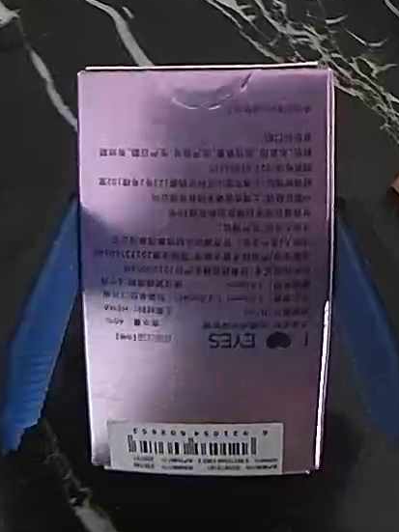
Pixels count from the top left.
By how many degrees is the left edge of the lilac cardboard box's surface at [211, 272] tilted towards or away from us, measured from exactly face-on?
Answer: away from us by 1°
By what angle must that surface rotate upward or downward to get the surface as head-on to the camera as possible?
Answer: turn it upward by 16°
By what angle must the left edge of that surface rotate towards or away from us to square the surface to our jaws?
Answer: turn it towards us by 3°
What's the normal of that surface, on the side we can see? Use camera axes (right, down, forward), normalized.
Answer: [-0.04, 0.26, -0.97]
